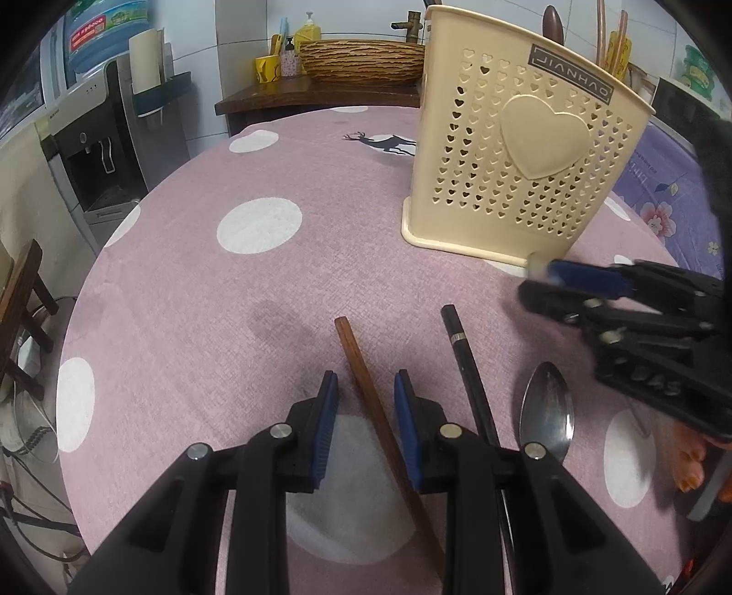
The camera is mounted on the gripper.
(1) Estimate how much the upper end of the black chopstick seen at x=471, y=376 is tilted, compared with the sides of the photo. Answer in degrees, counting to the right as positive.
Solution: -18
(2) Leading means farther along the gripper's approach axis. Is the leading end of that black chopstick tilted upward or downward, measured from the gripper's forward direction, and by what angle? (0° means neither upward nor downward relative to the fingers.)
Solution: 41° up.
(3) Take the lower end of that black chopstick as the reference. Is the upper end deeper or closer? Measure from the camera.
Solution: Deeper.
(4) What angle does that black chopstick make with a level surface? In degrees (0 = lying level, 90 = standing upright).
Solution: 2°.
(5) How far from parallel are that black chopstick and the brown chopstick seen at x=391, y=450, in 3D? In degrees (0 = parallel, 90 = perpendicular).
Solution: 10°.
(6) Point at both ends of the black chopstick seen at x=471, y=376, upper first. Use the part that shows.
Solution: x=445, y=305 and x=492, y=449
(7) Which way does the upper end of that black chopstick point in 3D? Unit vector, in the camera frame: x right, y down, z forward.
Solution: x=-0.18, y=-0.80, z=0.57
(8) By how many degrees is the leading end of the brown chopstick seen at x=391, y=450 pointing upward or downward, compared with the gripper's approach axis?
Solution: 42° up.
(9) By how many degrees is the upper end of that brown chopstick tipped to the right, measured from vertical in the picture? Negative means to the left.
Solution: -23
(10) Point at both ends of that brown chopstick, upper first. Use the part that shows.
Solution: x=338, y=317 and x=447, y=577
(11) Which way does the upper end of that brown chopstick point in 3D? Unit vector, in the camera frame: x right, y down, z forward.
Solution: x=-0.35, y=-0.77, z=0.54
